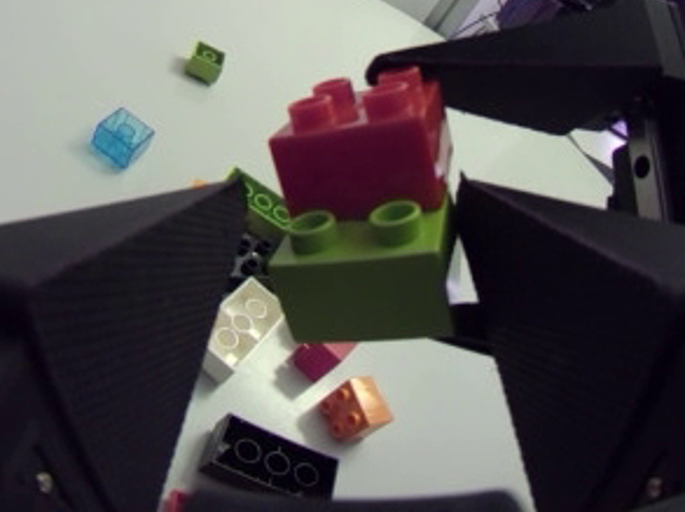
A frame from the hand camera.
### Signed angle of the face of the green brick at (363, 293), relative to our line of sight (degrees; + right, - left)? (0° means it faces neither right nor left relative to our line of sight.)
-12

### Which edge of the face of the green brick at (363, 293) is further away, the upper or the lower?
lower

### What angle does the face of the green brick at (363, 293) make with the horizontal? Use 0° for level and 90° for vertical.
88°

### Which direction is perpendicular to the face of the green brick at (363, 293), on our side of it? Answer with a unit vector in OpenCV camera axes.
x=-0.17, y=0.66, z=-0.73

